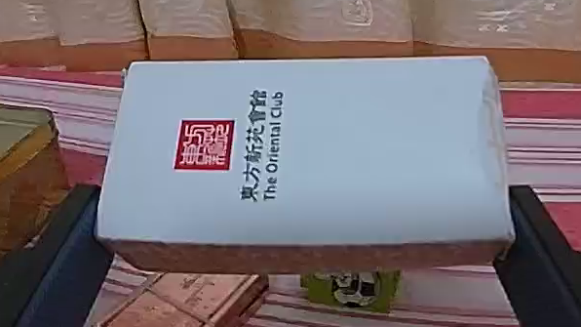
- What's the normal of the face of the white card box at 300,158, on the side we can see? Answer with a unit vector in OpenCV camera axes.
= (-0.12, -0.43, -0.89)
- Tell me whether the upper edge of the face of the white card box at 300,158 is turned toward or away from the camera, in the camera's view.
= away
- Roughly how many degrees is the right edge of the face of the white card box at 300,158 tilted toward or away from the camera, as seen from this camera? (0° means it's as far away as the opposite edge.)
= 7° toward
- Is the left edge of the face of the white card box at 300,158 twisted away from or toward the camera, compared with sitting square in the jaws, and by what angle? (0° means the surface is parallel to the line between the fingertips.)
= 7° away
